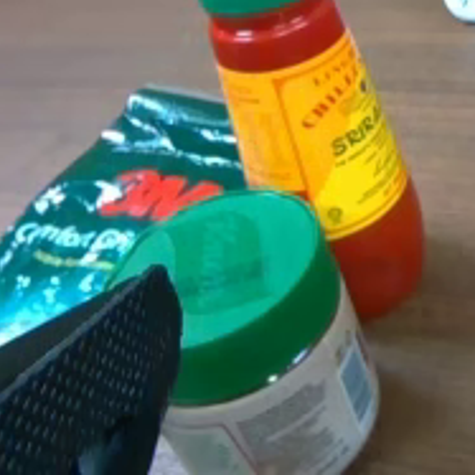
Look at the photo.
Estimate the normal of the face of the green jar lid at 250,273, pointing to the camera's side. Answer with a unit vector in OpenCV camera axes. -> x=-0.29, y=-0.70, z=-0.65
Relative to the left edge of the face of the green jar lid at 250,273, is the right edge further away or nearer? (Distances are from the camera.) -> Nearer.
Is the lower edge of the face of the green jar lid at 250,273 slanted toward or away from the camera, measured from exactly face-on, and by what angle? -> 45 degrees toward the camera.
